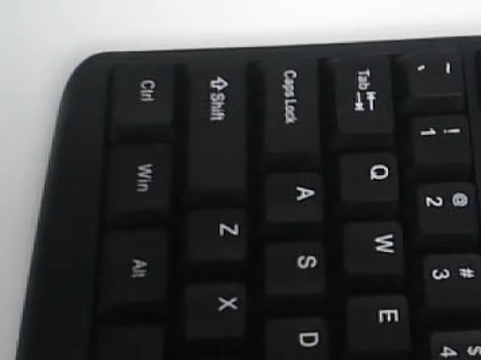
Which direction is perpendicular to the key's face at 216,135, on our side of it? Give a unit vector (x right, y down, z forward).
[-0.12, -0.46, -0.88]
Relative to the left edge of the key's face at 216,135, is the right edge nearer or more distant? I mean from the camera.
Nearer
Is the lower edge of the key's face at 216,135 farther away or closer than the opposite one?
Closer
